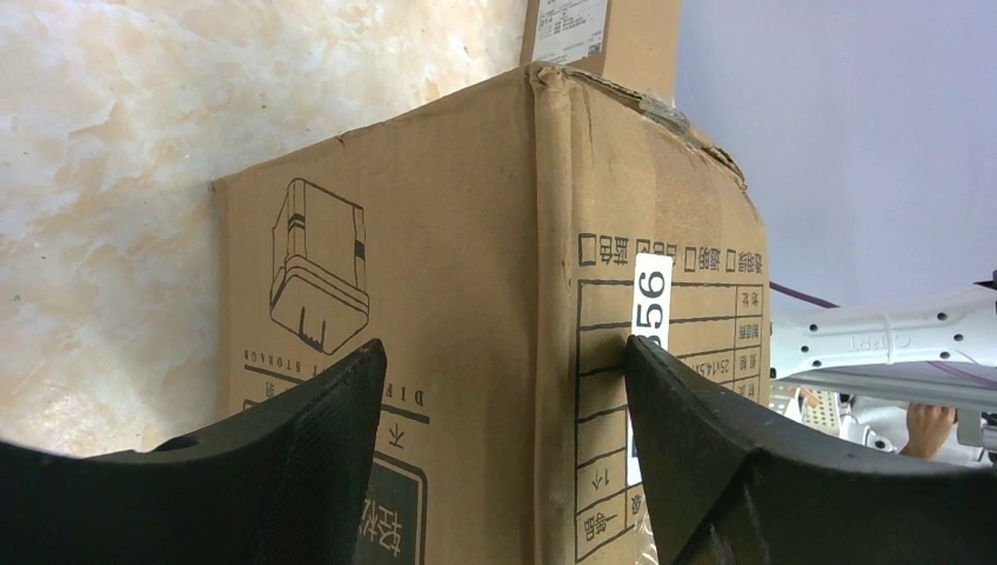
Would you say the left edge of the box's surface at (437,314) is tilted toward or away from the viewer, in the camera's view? Away from the viewer
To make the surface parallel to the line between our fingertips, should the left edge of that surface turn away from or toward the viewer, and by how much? Turn it toward the viewer by 43 degrees
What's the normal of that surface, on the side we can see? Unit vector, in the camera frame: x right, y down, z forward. [-0.69, -0.01, -0.73]
